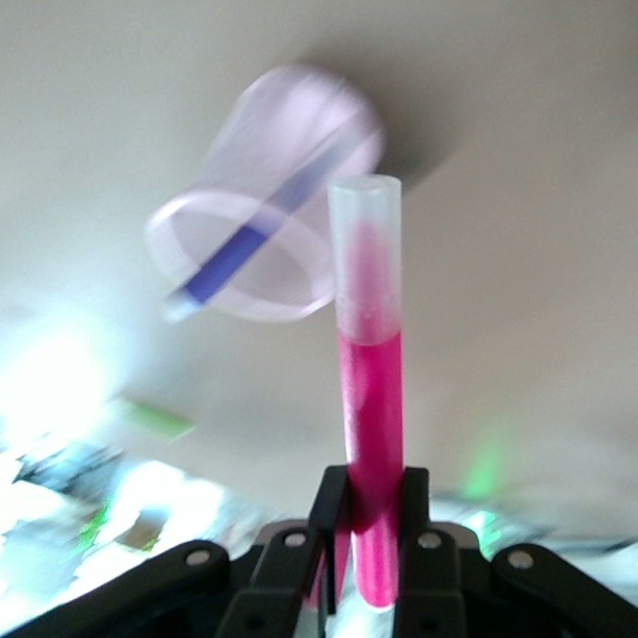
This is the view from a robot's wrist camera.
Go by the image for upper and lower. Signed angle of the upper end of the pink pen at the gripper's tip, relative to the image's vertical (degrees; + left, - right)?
2
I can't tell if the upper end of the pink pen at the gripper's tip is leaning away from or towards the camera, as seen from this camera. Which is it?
Towards.
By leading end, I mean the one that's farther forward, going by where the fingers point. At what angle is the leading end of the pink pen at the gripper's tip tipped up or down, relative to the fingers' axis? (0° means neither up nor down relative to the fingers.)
75 degrees down.
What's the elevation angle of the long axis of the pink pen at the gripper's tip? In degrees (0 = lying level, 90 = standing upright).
33 degrees.
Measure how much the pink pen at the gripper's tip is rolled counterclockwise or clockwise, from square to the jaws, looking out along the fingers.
0 degrees.
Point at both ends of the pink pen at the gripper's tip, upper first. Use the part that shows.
(364, 176) and (380, 608)
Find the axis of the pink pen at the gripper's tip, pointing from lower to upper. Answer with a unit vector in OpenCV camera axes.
[-0.07, -0.92, -0.39]
